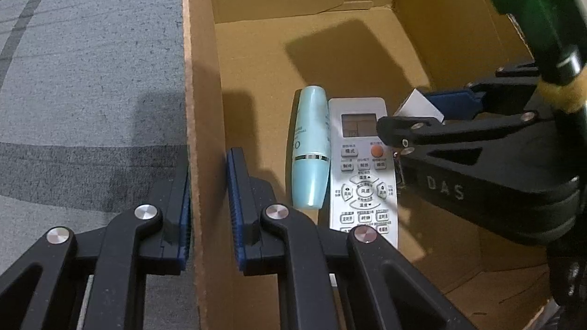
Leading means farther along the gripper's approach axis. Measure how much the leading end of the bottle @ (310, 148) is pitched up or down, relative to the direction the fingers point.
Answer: Up by 43°.
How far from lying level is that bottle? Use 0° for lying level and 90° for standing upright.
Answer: 2°.
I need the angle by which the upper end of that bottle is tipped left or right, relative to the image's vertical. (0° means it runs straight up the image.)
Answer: Right by 1°.
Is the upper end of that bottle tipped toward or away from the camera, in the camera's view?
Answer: Away.
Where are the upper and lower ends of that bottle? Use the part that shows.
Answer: (310, 86) and (307, 210)
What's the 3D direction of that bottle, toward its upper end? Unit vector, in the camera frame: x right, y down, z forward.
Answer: x=0.04, y=-0.95, z=0.30
